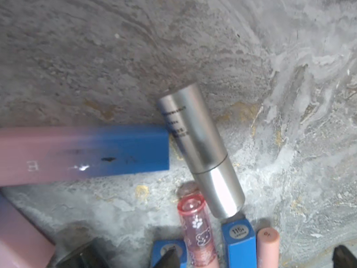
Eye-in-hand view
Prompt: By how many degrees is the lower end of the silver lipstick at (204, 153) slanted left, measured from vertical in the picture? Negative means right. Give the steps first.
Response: Ends: lower (233, 216); upper (174, 89)
Result: -25

